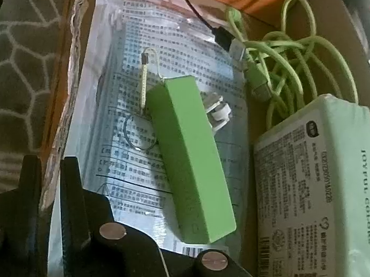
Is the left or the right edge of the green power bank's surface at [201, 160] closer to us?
the left edge

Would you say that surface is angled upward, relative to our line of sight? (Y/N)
Y

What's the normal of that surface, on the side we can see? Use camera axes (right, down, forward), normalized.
x=0.52, y=-0.23, z=-0.82

